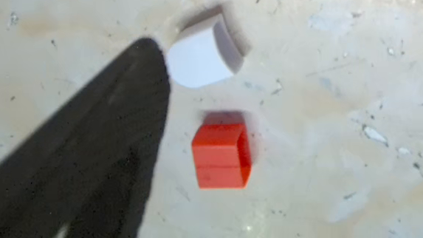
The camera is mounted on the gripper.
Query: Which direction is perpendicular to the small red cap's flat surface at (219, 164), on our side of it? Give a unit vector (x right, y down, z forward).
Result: (-0.40, 0.58, -0.71)
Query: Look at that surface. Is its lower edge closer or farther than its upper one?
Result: Farther.
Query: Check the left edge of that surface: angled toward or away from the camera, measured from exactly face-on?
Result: Away.
